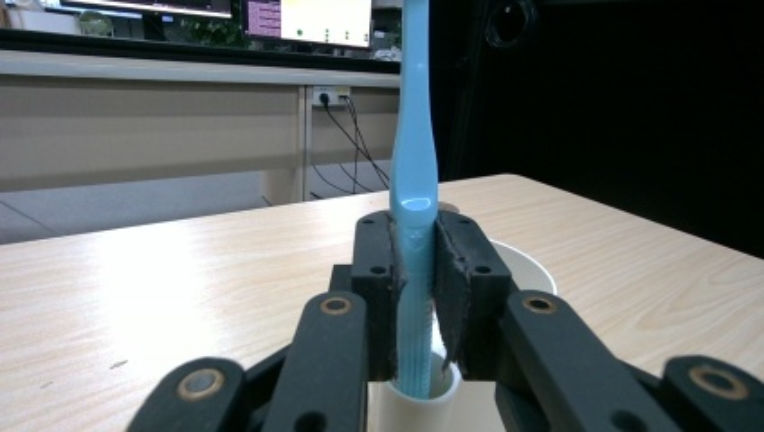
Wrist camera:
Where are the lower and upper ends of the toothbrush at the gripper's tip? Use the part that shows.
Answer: [415, 398] and [414, 0]
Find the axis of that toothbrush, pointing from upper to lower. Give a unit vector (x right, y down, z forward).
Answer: [0.01, 1.00, 0.09]
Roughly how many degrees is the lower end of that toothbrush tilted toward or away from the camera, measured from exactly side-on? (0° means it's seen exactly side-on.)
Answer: away from the camera by 4 degrees
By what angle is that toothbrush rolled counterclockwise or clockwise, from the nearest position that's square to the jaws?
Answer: counterclockwise by 1 degree
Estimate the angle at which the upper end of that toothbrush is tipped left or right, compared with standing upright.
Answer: left by 8 degrees
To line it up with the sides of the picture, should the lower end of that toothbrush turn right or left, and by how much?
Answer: 0 degrees
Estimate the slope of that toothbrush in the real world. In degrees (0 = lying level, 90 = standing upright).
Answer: 72 degrees
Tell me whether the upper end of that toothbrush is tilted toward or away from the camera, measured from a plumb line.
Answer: away from the camera
